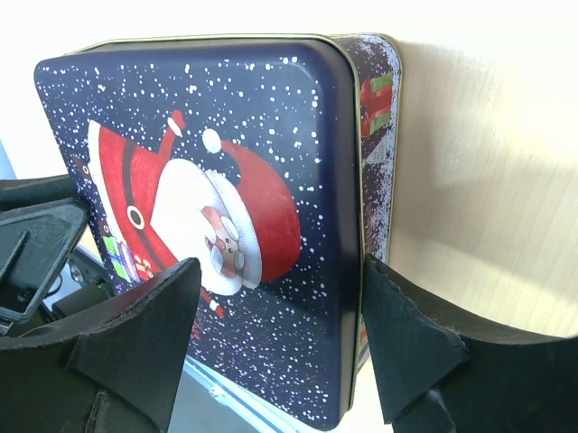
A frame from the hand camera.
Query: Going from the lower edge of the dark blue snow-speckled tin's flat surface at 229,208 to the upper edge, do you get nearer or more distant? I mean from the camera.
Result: Nearer
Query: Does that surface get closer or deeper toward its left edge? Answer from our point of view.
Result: Deeper
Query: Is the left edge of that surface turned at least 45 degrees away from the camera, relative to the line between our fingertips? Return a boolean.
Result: False
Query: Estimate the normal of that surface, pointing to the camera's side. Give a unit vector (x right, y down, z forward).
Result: [-0.53, 0.40, -0.75]
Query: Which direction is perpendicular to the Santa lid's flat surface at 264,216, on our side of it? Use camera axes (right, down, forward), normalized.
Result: [-0.54, 0.38, -0.75]
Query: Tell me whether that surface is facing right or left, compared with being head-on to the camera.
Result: Left
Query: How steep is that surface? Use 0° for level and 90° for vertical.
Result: 5 degrees
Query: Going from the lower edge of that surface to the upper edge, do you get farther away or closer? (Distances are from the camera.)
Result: Closer
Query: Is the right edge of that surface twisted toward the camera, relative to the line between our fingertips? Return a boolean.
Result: True
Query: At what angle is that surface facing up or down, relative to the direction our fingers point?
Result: 23 degrees up
